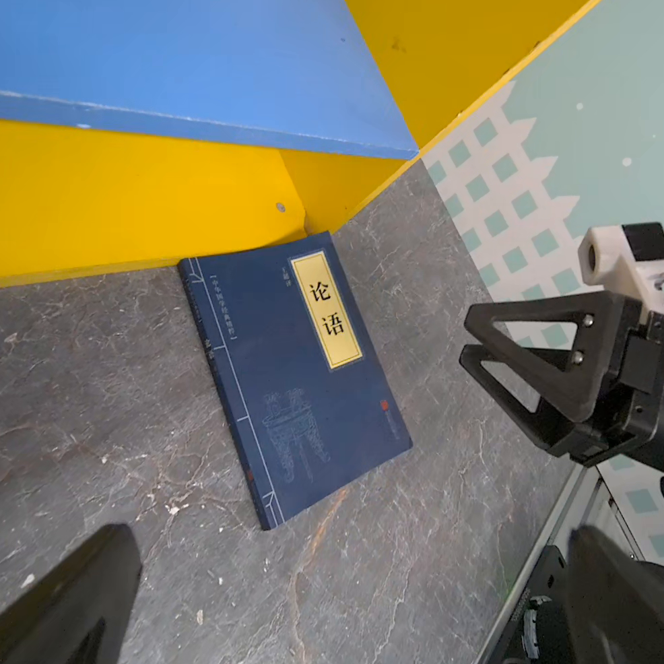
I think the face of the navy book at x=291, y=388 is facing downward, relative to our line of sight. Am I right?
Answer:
No.
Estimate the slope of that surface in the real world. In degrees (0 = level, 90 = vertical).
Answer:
7 degrees.
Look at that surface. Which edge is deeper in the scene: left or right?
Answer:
Right.
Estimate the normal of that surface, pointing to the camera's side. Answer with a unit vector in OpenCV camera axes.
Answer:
[0.55, -0.35, -0.76]
